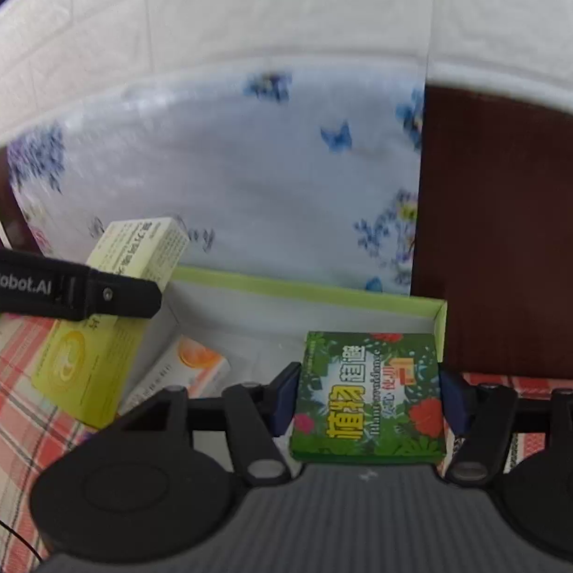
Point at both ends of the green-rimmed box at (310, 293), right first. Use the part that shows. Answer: (449, 311) and (173, 273)
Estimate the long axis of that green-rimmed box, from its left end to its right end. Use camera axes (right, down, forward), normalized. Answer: [0.93, 0.12, -0.35]
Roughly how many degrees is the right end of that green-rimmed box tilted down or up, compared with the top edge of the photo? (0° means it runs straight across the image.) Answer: 8 deg down
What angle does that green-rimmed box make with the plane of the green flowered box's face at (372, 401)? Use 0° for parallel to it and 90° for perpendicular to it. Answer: 1 deg
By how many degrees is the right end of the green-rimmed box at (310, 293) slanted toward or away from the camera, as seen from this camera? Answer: 19 deg toward
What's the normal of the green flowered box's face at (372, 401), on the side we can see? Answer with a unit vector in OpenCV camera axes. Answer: [-0.17, -0.67, -0.72]
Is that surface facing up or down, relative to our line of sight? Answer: up
